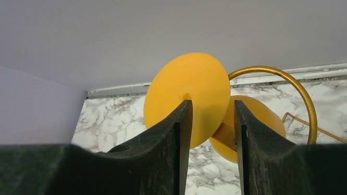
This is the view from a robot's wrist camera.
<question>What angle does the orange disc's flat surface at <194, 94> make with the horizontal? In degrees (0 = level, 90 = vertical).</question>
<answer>11°</answer>
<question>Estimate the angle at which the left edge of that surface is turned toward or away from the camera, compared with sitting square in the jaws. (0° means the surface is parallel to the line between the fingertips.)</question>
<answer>17° away from the camera</answer>
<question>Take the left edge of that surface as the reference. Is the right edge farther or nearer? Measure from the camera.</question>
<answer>nearer</answer>
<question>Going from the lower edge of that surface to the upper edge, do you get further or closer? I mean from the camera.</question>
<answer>further</answer>
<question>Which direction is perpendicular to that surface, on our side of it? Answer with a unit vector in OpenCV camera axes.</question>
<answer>[-0.49, -0.29, -0.82]</answer>
